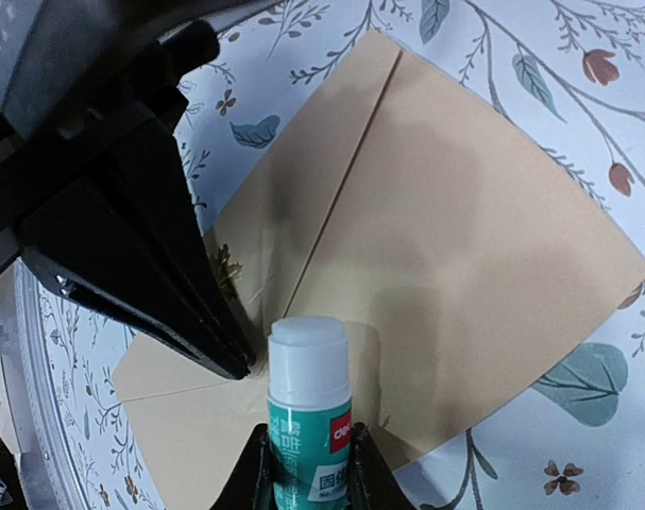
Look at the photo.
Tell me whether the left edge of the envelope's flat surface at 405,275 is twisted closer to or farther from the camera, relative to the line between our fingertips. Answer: farther
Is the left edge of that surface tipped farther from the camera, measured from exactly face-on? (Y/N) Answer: Y
